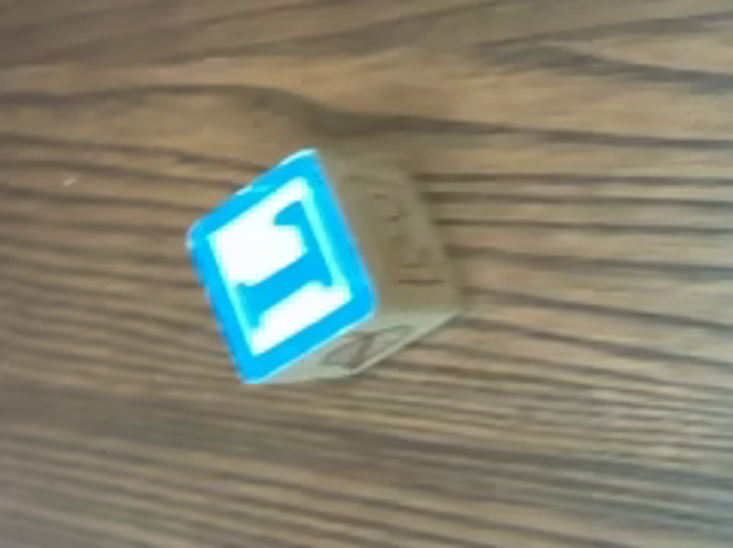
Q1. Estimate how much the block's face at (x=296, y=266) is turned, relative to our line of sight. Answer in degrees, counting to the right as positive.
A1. -38

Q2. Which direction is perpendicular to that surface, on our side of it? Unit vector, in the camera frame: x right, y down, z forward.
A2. (-0.57, -0.03, -0.82)

